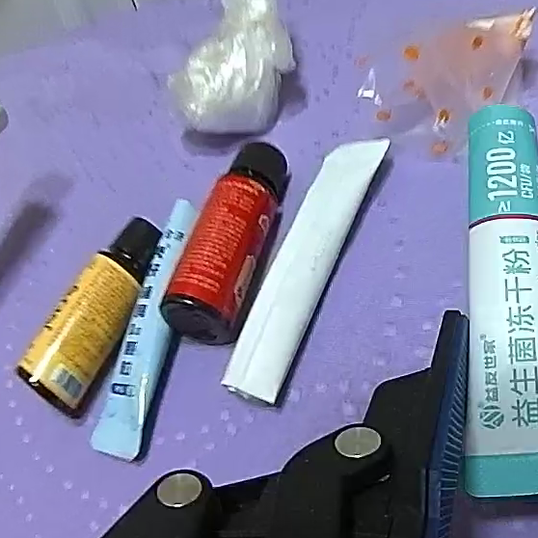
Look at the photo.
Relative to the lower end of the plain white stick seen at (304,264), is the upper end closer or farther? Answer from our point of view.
farther
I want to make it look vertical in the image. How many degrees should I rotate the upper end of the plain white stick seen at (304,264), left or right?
turn it left by 24°
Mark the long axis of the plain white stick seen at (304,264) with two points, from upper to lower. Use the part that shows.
(367,130) and (248,401)
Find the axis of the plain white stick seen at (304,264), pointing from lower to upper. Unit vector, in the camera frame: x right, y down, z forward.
[0.40, -0.82, 0.40]
